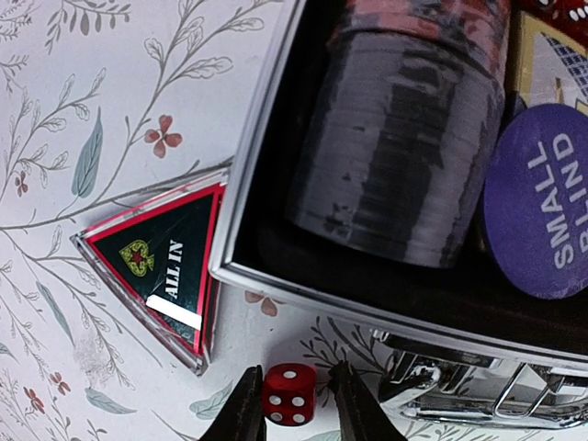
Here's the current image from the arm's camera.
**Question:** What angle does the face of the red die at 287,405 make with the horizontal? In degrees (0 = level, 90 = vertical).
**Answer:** 5°

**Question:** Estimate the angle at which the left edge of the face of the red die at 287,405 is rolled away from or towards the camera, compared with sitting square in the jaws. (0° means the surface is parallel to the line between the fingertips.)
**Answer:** away from the camera by 3°

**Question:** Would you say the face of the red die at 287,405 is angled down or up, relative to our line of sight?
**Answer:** down

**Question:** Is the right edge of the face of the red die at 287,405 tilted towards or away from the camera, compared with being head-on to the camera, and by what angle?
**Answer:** towards the camera by 5°

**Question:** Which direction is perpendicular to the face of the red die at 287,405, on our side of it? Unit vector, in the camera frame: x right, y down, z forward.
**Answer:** (-0.05, 0.12, -0.99)

